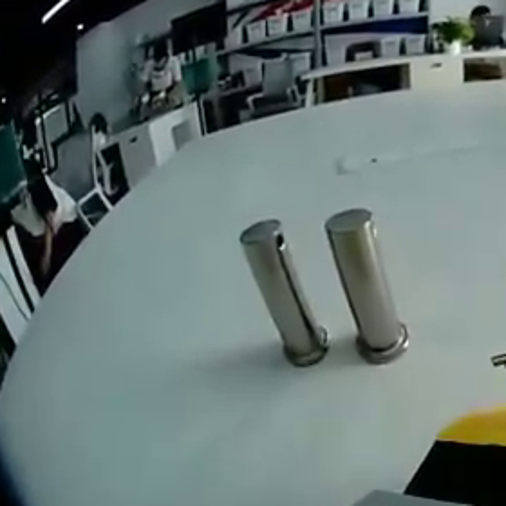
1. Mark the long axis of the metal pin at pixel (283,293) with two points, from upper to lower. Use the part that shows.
(256,223) and (315,362)
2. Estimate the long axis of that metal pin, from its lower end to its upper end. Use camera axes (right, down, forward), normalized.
[-0.36, -0.85, -0.40]
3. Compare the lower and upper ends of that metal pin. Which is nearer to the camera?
upper
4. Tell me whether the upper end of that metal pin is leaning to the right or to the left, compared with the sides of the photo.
left
